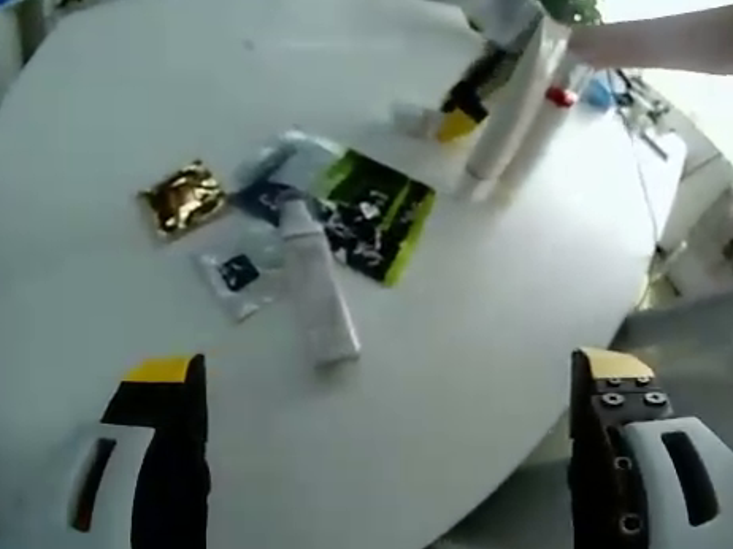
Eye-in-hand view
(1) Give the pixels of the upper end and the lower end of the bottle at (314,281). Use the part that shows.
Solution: (295,198) and (337,363)
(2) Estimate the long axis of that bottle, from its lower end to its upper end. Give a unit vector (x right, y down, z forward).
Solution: [-0.29, -0.87, 0.41]
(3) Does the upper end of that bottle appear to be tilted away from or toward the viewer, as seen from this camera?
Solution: Away.
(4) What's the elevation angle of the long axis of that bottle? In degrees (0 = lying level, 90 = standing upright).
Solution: 3°.
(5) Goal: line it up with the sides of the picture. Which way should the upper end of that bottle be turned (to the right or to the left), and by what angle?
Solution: Turn it right by 14°.
